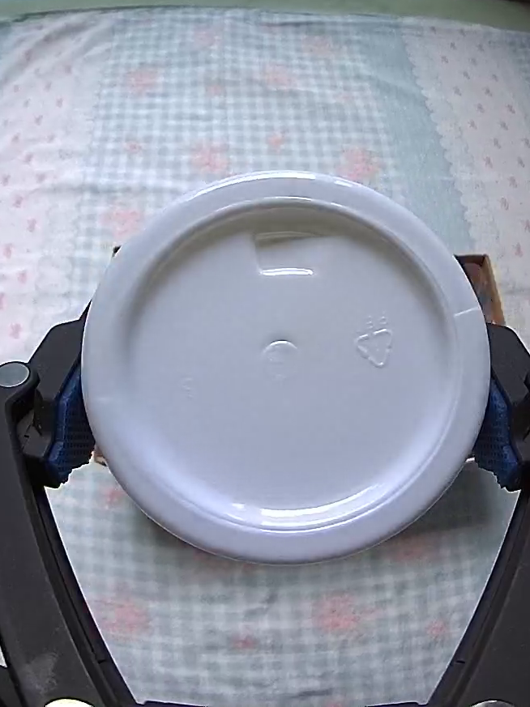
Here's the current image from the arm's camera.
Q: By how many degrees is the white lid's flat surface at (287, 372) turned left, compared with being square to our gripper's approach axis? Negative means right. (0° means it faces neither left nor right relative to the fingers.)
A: 0
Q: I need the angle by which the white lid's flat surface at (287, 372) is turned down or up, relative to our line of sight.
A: down by 5°
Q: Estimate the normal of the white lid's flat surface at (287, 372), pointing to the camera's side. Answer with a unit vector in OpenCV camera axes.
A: (-0.02, 0.04, -1.00)
